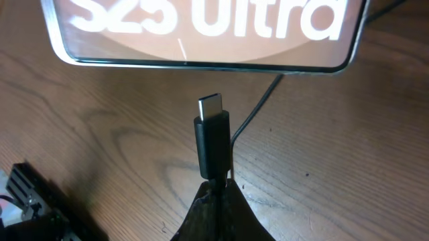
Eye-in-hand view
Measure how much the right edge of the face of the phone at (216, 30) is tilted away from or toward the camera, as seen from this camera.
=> toward by 1 degree
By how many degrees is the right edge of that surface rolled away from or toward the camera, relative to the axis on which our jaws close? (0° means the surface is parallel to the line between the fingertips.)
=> toward by 1 degree
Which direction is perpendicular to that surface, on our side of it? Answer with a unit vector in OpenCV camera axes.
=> [-0.02, 0.40, -0.92]
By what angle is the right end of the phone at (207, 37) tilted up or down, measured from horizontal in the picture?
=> down by 2 degrees
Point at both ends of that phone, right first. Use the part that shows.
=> (358, 43) and (48, 33)
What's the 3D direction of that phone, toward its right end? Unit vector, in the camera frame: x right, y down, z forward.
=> [1.00, 0.04, -0.01]
